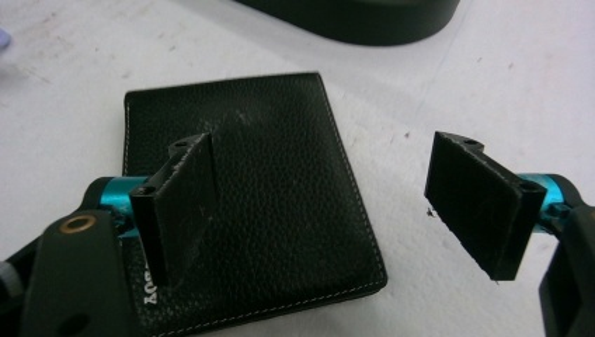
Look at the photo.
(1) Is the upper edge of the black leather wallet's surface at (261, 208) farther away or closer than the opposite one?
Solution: farther away
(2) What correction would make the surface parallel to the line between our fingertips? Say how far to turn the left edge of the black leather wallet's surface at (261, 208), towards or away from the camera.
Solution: turn it 2° away from the camera
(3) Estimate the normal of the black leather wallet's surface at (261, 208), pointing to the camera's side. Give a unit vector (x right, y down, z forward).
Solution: [0.04, -0.51, -0.86]
